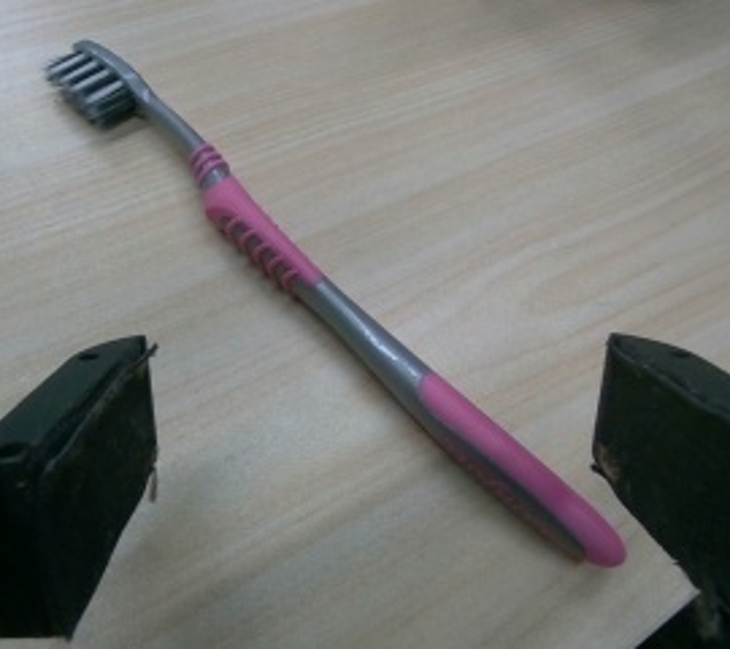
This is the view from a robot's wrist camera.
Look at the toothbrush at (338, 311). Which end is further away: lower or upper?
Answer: Upper
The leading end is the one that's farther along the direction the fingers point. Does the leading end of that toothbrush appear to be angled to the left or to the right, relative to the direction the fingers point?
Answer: Left
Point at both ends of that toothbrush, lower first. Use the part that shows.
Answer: (600, 581) and (74, 39)
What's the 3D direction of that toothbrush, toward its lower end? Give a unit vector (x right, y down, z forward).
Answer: (0.68, 0.69, -0.26)
